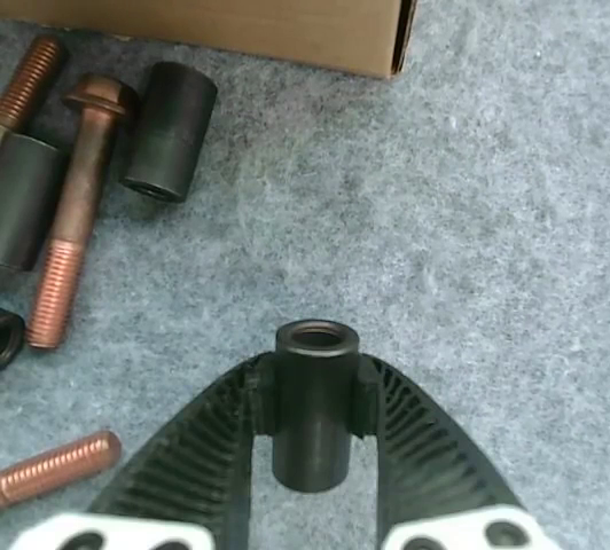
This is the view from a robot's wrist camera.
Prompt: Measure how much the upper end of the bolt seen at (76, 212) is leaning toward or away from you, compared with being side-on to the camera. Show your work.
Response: Ends: upper (112, 79); lower (40, 348)
Axis, lower to upper (right, down, forward): [0.23, -0.97, 0.03]
Result: away by 3 degrees

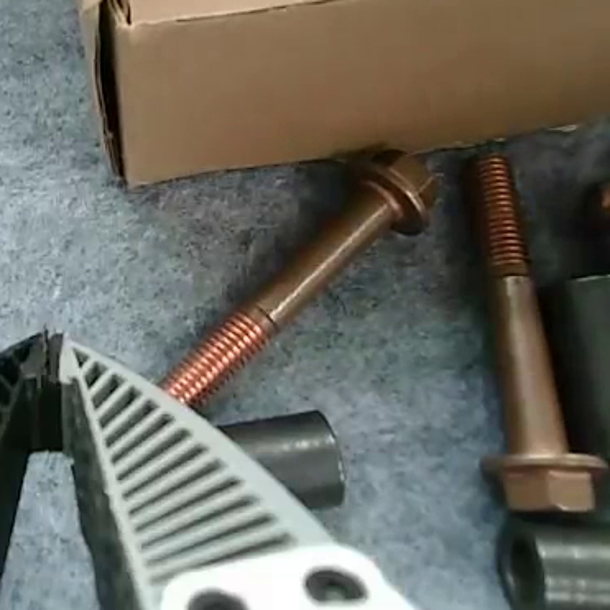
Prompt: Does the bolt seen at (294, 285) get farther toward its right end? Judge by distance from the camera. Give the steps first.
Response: Ends: right (425, 163); left (173, 399)
Axis, left to right (right, down, forward): [0.69, -0.67, 0.28]
Result: yes

